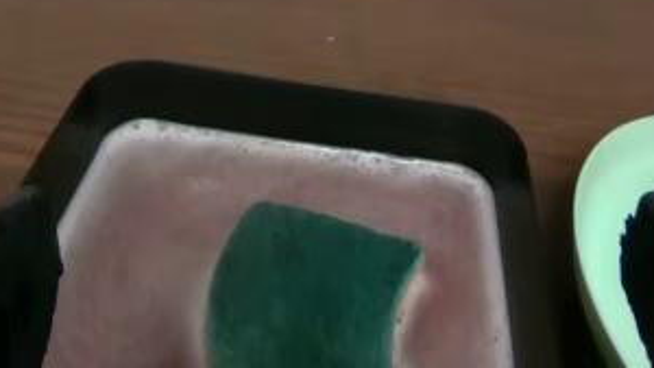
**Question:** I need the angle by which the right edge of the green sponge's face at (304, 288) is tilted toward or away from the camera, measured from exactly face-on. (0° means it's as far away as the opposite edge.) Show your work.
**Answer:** Normal (right, down, forward): x=0.04, y=-0.57, z=-0.82
Result: away by 1 degree

